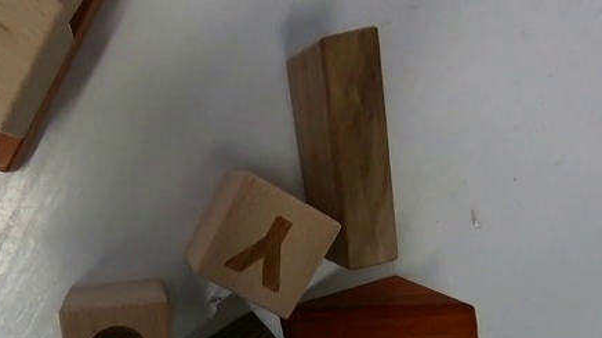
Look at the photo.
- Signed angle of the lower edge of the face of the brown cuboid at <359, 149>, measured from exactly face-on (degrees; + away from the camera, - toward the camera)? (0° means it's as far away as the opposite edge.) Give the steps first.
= Normal (right, down, forward): [0.26, 0.02, -0.97]
Result: 0
